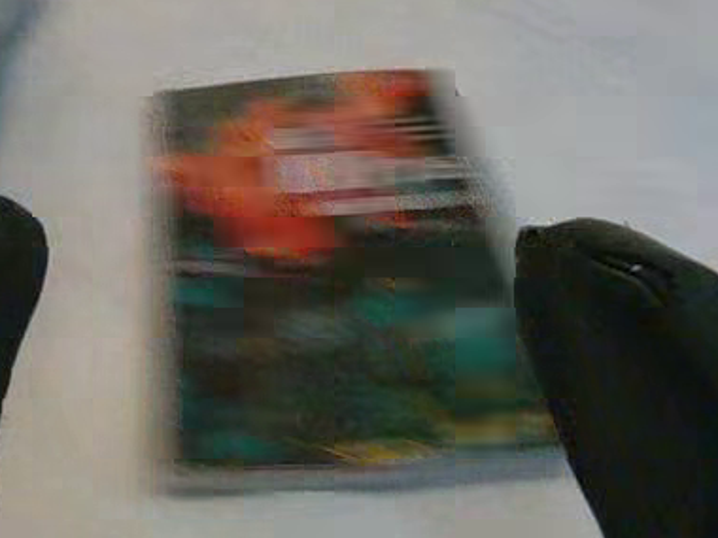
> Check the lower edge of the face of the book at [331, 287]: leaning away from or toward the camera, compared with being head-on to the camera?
Toward the camera
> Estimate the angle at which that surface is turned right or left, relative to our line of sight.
Right by 4 deg
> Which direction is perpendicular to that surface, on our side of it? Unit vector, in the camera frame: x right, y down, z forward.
(0.08, -0.62, -0.78)
